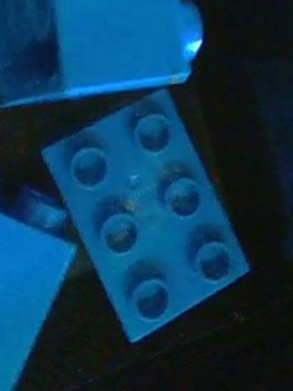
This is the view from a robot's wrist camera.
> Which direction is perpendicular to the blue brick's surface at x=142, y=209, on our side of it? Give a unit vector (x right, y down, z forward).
[0.20, 0.15, -0.97]
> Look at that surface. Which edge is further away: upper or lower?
lower
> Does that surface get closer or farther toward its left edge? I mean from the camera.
closer
